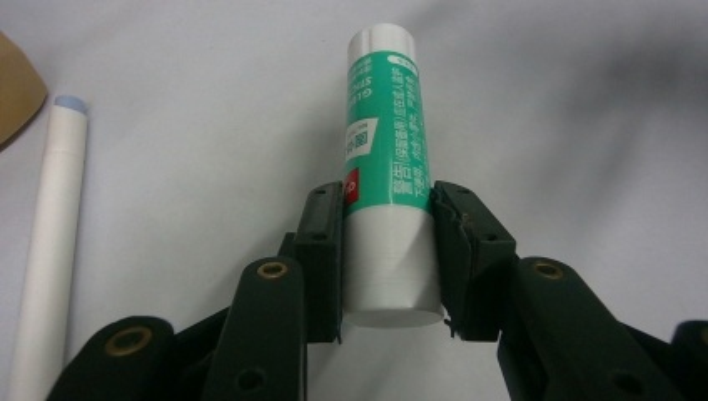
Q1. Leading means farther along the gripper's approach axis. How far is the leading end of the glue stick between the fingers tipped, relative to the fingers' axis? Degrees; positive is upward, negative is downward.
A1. 47

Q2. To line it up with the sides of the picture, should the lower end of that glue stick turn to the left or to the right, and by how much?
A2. turn it to the left by 3°

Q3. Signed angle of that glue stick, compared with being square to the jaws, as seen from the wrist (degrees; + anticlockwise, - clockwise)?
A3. 0

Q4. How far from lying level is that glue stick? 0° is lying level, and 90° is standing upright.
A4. 2°

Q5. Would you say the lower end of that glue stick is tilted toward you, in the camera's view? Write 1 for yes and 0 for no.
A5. 1

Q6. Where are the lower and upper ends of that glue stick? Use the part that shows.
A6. 394,326 and 380,24

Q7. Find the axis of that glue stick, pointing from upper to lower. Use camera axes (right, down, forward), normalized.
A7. (0.00, 0.90, -0.44)

